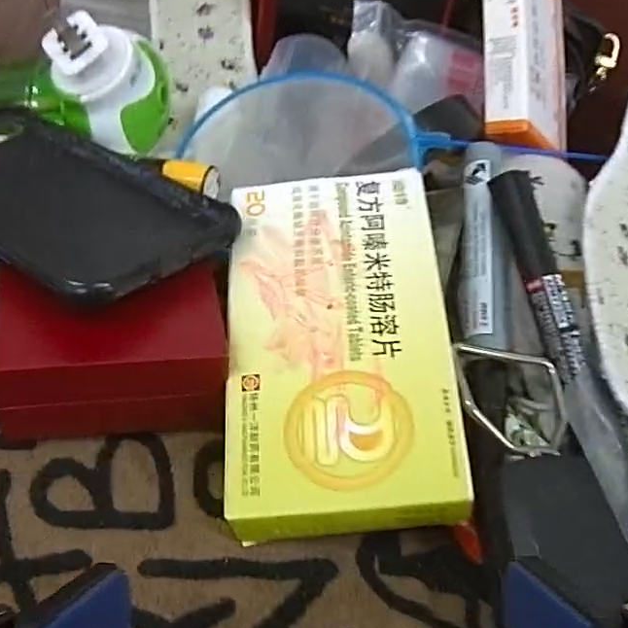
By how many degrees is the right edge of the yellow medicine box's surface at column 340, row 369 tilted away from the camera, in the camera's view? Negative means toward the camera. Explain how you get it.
Normal (right, down, forward): (-0.09, -0.55, -0.83)
Result: -4

